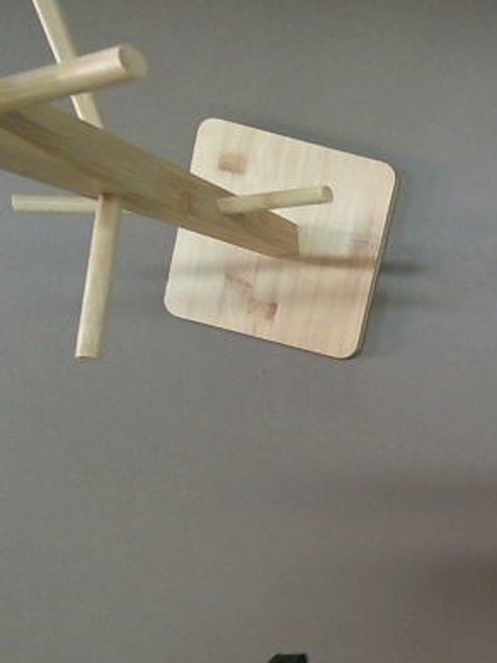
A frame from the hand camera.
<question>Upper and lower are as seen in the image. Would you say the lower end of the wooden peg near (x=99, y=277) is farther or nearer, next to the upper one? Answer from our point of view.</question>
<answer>Nearer</answer>
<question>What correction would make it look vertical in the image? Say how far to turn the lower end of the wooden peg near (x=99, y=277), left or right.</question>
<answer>Turn it right by 9°</answer>
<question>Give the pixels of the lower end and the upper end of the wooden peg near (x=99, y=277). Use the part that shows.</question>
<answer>(x=87, y=359) and (x=112, y=194)</answer>
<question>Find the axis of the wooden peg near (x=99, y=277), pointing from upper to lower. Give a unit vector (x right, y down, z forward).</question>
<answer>(-0.08, 0.90, -0.43)</answer>
